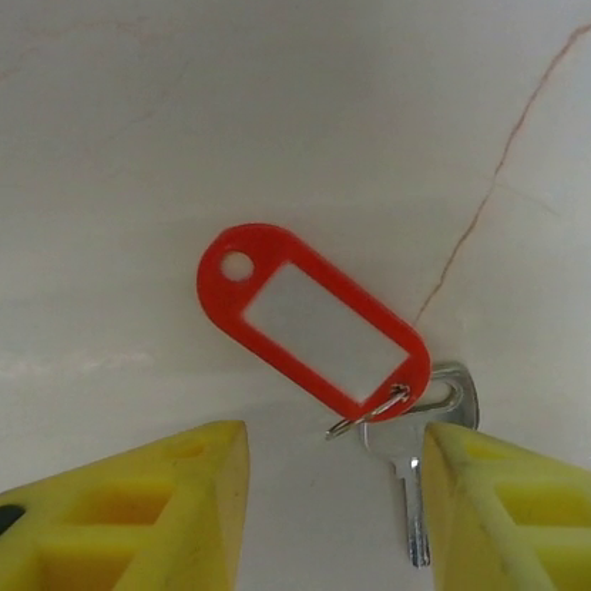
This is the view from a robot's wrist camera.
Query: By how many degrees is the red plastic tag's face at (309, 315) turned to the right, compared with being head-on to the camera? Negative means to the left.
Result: 2
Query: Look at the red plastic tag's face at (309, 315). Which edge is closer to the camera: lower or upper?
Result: Upper
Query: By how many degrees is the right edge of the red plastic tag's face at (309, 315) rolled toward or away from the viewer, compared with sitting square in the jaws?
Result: Away by 4°
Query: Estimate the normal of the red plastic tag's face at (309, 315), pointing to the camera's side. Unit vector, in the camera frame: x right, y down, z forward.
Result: (0.01, 0.41, -0.91)
